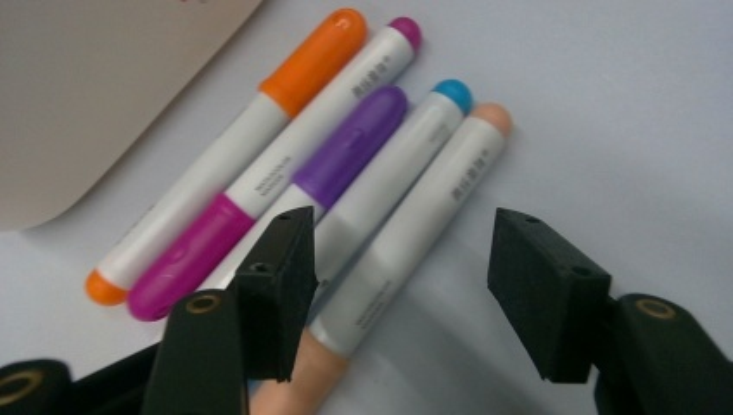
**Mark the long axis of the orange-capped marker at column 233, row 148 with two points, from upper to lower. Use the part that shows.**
column 360, row 15 and column 91, row 299

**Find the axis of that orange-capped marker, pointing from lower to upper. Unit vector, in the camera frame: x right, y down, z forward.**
(0.64, -0.75, 0.15)

